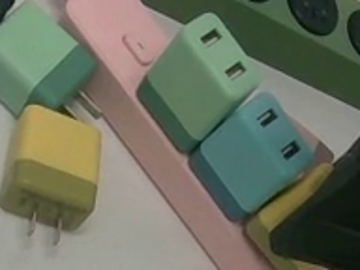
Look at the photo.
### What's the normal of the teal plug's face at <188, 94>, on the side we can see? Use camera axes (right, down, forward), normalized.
[-0.56, 0.37, -0.74]

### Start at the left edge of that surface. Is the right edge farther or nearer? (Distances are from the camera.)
nearer

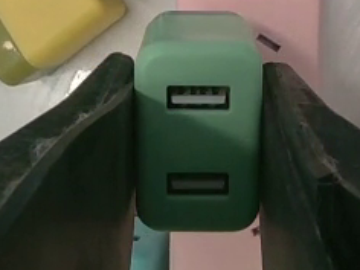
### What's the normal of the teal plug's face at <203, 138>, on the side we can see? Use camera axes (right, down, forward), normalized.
[-0.01, 0.31, -0.95]

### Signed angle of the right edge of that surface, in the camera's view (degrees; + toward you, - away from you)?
-2

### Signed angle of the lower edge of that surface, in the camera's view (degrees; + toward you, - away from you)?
-18

